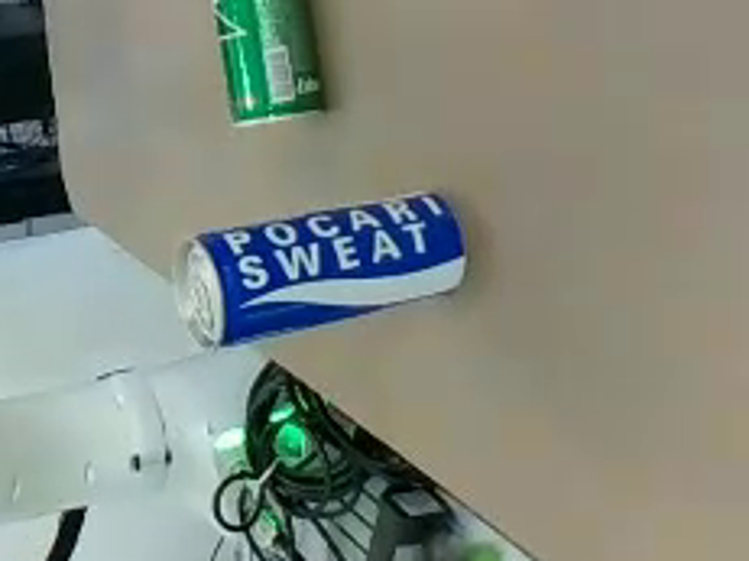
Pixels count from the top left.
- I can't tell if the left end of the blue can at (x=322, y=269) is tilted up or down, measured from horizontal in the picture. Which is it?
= down
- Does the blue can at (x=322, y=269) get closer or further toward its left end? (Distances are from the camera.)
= closer
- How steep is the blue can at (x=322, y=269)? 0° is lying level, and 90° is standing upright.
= 87°
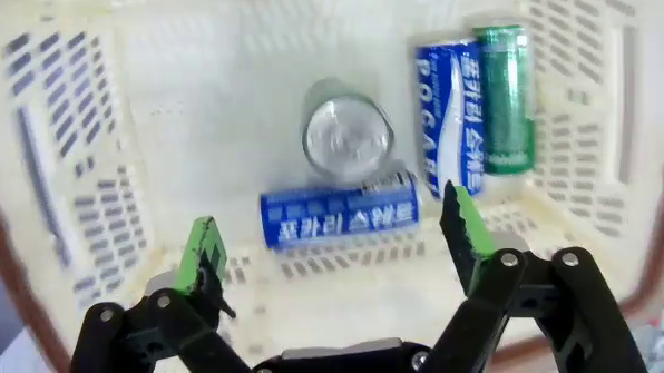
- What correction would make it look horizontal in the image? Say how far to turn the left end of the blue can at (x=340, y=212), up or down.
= turn it up by 8°
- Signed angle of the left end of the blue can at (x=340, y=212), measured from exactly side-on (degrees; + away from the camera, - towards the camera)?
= -2
